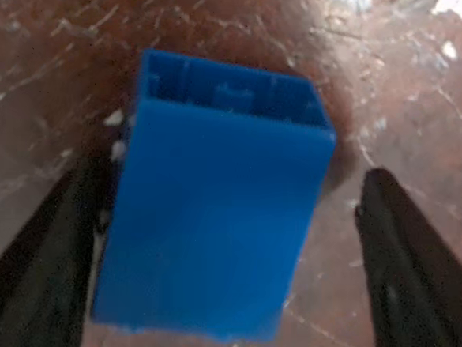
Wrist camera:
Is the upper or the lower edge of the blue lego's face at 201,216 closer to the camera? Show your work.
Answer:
Normal (right, down, forward): (0.12, 0.59, -0.80)
Result: upper
